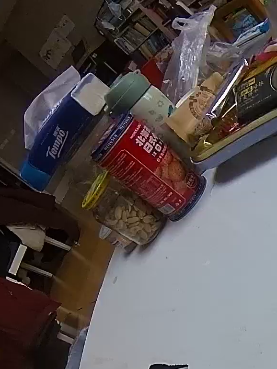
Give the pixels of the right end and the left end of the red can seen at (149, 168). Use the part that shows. (192, 208) and (107, 128)
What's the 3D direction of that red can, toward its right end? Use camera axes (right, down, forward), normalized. [0.74, 0.63, 0.24]
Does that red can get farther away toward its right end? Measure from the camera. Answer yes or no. Yes.
